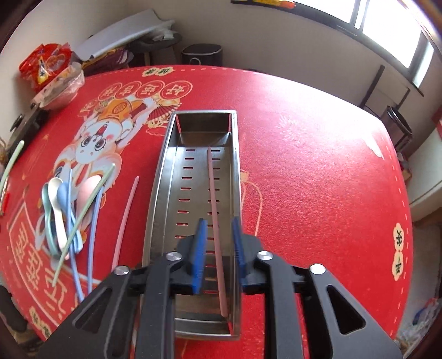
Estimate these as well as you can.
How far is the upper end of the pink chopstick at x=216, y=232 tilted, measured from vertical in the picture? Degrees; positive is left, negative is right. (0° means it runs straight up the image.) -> 5
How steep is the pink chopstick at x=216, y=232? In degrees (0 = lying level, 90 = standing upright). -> 0 degrees
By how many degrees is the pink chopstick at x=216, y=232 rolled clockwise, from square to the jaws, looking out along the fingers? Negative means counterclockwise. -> -7
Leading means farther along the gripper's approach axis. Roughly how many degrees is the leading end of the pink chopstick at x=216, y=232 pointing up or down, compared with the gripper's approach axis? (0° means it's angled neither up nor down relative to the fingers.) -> up by 48 degrees
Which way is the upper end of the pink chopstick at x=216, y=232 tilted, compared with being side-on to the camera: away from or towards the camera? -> away from the camera
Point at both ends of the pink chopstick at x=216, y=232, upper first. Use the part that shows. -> x=208, y=147 and x=224, y=317
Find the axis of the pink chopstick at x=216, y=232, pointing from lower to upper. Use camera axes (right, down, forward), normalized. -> (-0.10, -0.88, 0.47)
